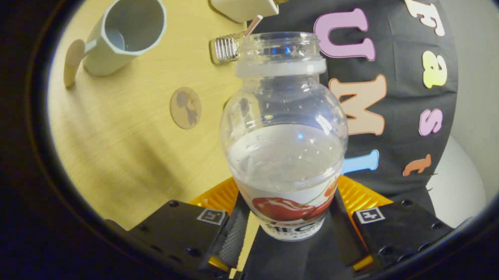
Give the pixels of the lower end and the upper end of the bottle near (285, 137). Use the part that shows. (290, 240) and (284, 32)
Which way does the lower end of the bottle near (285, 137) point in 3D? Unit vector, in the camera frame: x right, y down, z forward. (0.05, 0.97, 0.25)
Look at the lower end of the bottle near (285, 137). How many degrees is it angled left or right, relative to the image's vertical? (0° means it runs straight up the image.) Right by 2 degrees
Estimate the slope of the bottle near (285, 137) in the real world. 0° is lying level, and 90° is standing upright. 8 degrees
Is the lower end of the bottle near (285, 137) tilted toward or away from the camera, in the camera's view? Away
